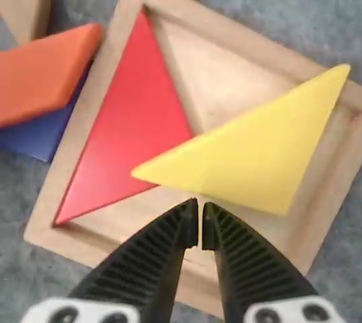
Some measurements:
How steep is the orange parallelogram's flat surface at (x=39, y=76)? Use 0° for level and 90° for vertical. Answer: 5 degrees
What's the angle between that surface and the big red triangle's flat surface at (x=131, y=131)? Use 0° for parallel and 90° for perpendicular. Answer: 6 degrees
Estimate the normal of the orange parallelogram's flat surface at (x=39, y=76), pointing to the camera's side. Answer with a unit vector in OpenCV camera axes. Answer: (-0.01, 0.03, -1.00)
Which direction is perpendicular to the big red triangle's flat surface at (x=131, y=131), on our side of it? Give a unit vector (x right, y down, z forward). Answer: (-0.07, 0.13, -0.99)
